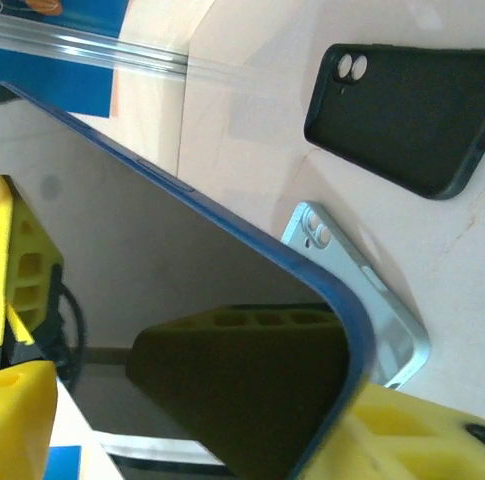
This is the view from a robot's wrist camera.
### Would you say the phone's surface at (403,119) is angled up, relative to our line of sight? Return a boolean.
true

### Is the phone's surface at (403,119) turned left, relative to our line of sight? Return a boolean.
true

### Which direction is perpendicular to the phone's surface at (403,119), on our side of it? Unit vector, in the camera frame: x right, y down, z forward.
(-0.90, -0.10, -0.43)

